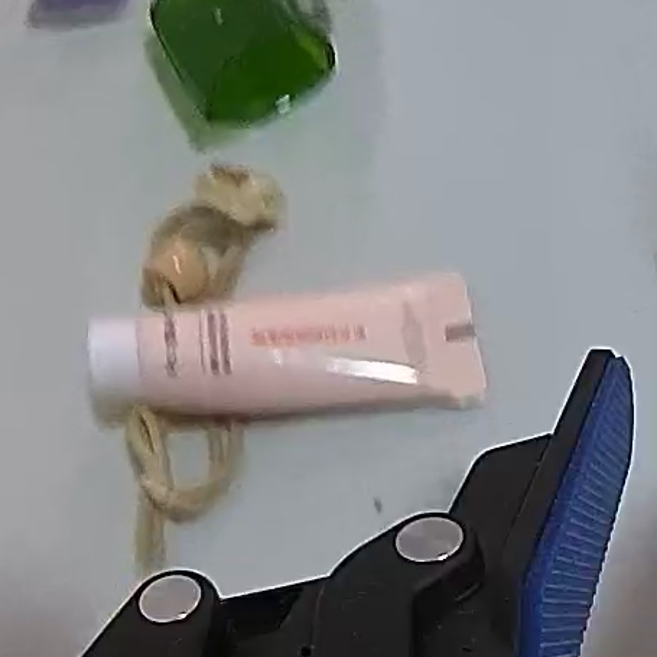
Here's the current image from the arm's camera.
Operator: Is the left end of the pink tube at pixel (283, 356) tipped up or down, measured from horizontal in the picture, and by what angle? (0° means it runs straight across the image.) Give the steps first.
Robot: Ends: left (89, 373); right (479, 334)
Result: 6 degrees down.
